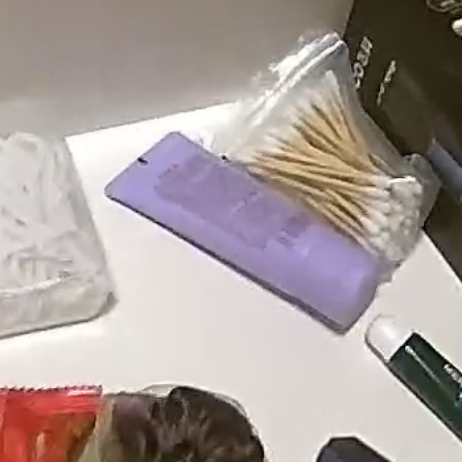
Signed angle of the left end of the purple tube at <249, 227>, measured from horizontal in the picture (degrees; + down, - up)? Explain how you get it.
Ends: left <127, 151>; right <369, 303>
Result: -32
